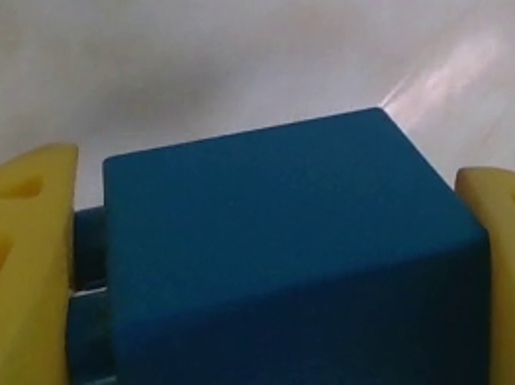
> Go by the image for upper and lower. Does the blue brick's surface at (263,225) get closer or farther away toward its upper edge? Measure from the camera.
farther away
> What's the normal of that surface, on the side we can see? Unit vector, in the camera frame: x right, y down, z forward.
x=-0.06, y=-0.80, z=-0.60
